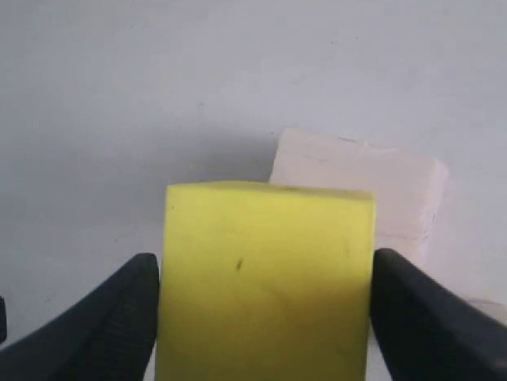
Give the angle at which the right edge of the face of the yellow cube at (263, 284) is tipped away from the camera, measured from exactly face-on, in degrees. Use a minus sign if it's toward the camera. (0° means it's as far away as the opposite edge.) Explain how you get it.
Normal (right, down, forward): (-0.04, 0.01, -1.00)
Result: -1
